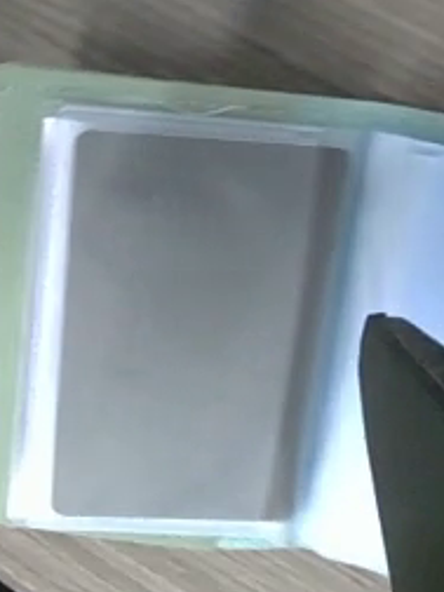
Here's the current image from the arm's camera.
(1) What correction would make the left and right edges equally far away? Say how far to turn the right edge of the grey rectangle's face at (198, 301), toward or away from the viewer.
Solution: Turn it toward the viewer by 5°.
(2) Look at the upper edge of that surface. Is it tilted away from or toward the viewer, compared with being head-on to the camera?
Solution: Toward.
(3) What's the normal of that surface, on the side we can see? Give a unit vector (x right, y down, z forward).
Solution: (0.09, 0.42, -0.90)
